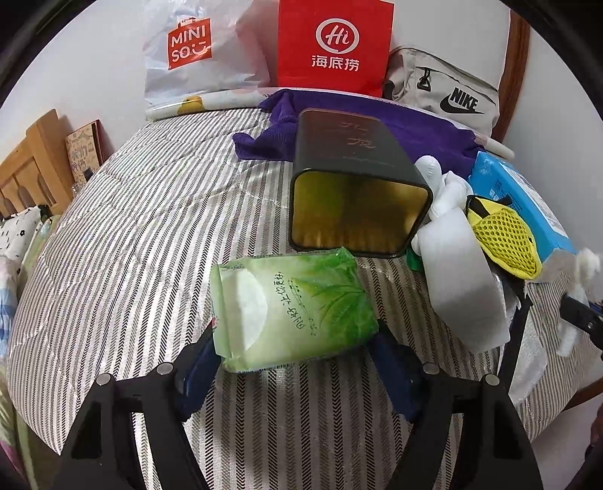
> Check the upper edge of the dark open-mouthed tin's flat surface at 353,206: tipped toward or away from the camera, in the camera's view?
Toward.
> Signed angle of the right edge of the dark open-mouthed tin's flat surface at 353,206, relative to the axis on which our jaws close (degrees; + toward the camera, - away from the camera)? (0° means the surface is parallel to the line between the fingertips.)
2
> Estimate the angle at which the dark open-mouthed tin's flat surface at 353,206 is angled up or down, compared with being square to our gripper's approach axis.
38 deg down.
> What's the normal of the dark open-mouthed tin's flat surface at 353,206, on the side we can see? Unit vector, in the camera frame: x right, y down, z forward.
x=-0.03, y=0.75, z=-0.66
